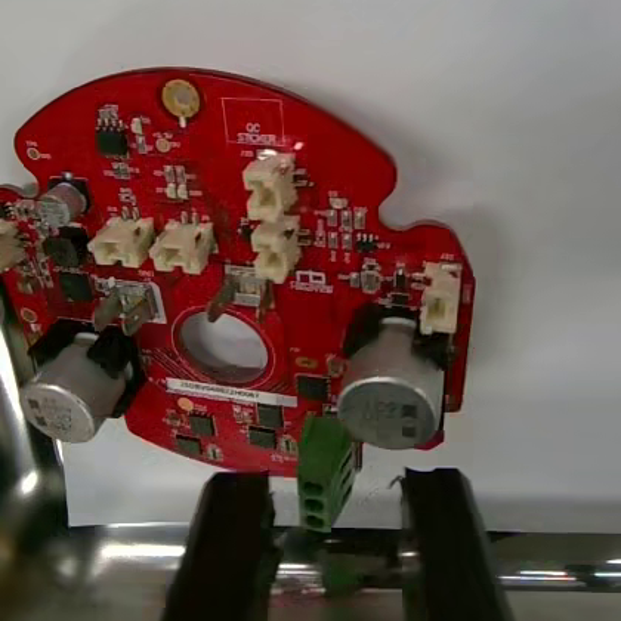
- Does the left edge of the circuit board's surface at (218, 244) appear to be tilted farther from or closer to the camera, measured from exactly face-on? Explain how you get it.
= Normal (right, down, forward): [-0.11, 0.61, -0.79]
Result: farther from the camera
